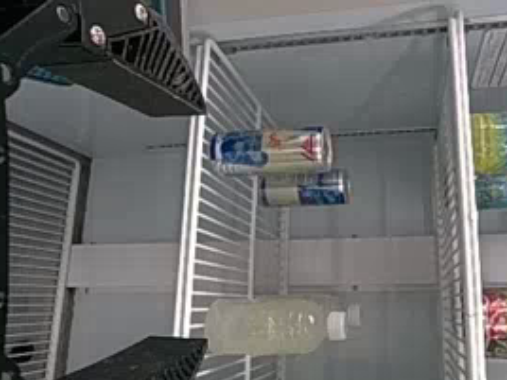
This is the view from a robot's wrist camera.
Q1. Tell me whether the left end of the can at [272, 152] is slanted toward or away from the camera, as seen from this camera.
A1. away from the camera

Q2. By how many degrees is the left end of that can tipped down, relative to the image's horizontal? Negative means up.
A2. 2

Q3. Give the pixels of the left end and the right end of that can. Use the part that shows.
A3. [208, 153] and [332, 150]

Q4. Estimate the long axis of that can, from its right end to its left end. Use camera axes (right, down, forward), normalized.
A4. x=-0.94, y=0.02, z=0.35

